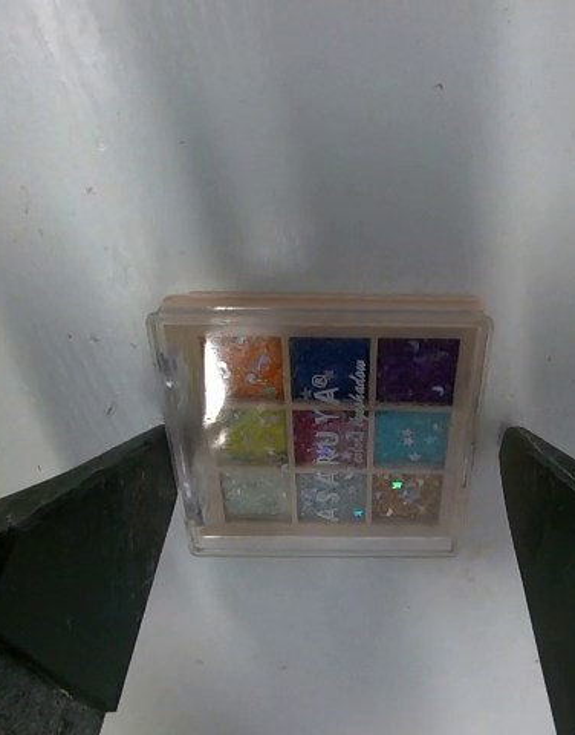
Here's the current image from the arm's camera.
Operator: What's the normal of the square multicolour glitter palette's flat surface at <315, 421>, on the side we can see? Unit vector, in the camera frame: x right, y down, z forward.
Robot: x=-0.07, y=0.53, z=-0.84
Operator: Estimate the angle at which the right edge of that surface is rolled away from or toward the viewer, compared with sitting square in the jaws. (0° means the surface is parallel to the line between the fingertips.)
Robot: 3 deg away
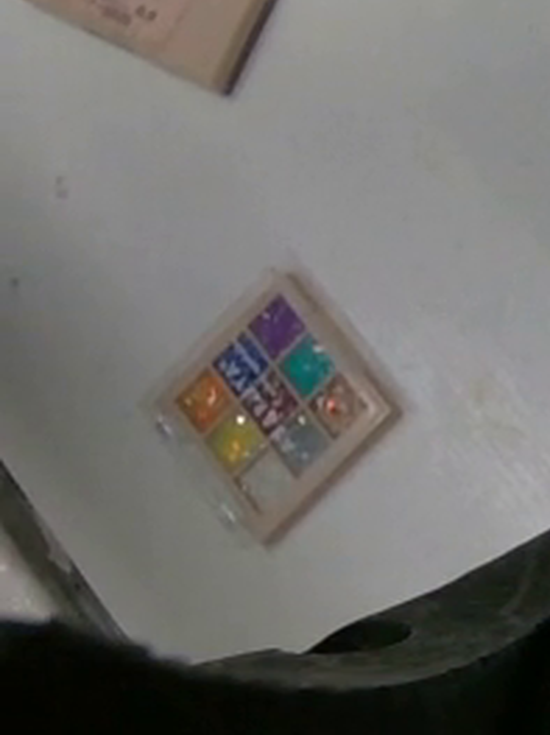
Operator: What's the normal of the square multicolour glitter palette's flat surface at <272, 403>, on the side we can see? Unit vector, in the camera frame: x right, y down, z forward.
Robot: x=-0.65, y=-0.06, z=-0.76
